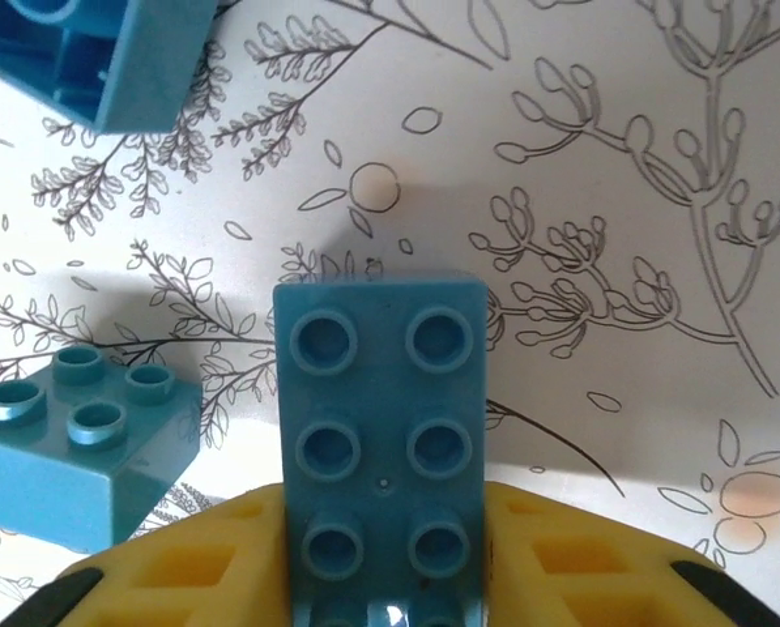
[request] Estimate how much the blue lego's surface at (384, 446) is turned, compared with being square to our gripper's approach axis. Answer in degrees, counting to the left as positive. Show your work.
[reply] Normal (right, down, forward): [0.01, 0.14, -0.99]
Fingers: [-0.03, -0.42, 0.91]
Result: 1
